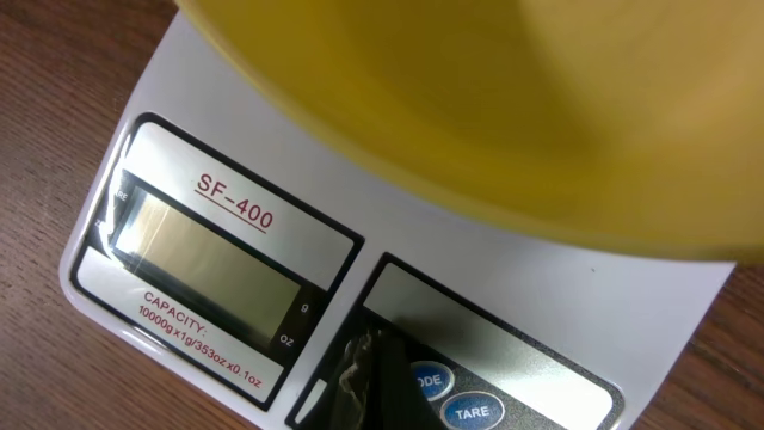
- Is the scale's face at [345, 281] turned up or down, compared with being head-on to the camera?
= Down
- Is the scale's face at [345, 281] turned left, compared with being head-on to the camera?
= Yes
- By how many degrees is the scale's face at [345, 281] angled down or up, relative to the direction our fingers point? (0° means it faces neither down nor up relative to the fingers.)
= 21° up
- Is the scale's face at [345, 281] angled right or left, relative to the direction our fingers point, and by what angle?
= 8° left
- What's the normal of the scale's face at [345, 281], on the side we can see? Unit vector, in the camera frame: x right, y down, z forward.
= [-0.12, 0.09, -0.99]
